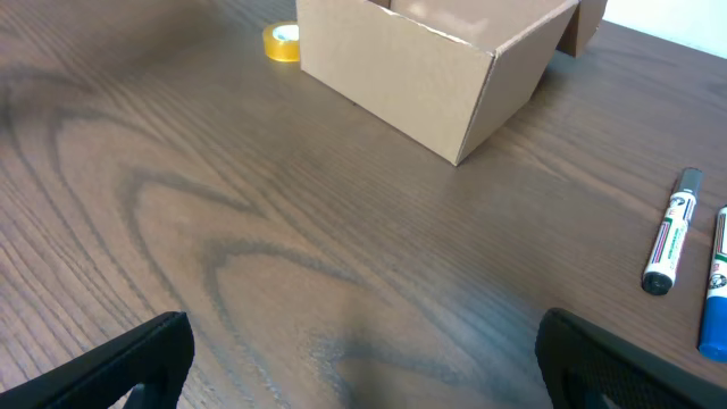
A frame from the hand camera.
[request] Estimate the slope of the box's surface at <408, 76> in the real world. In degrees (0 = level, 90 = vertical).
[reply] 89°.
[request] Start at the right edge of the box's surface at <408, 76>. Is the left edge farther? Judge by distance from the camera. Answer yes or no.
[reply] Yes.
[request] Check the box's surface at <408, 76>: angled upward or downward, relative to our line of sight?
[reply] Down.
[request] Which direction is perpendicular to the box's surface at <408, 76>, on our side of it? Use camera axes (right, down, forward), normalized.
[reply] x=-0.67, y=0.56, z=-0.48
